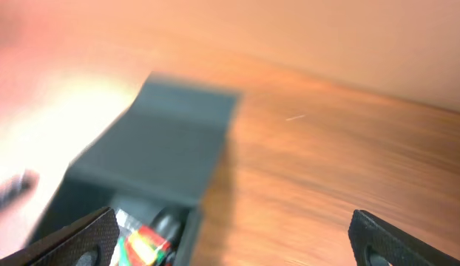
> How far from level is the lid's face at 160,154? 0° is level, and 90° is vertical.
27 deg
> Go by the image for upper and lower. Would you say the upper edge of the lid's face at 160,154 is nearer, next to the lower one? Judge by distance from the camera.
nope
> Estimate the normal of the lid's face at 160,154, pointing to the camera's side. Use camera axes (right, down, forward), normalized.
(0.11, -0.78, -0.61)
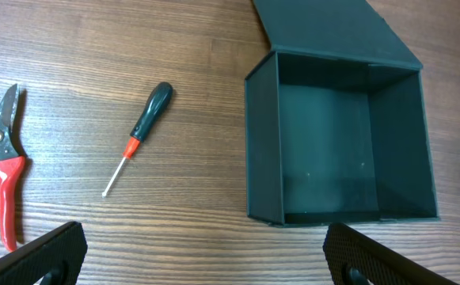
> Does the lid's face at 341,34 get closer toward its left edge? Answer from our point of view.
yep
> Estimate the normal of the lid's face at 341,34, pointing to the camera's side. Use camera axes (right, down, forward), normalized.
(0.27, -0.57, -0.78)
